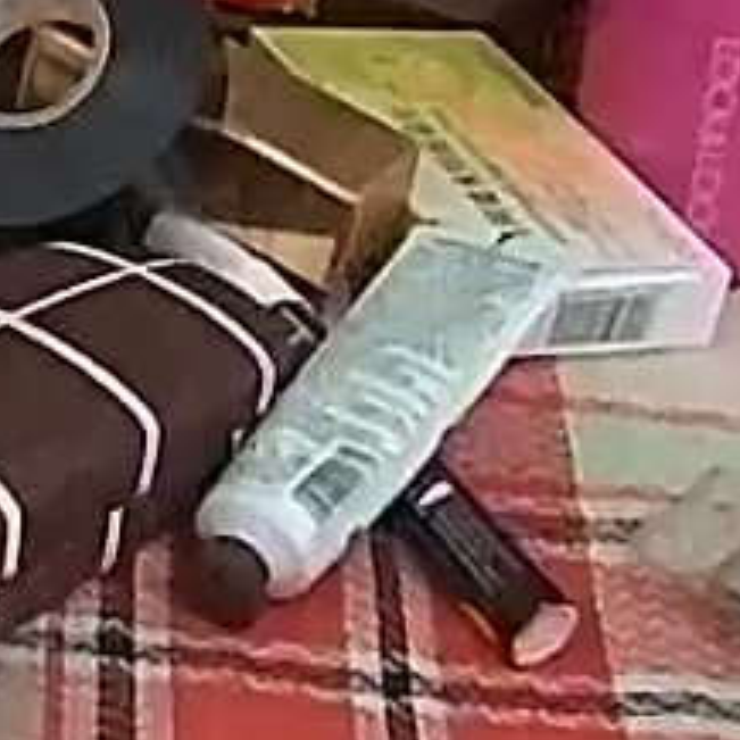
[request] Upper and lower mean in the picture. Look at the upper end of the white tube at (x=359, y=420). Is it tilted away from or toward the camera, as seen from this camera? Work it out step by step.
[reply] Ends: upper (x=510, y=229); lower (x=205, y=608)
Axis, lower to upper (right, down, forward): x=0.47, y=-0.57, z=0.67
Result: away from the camera
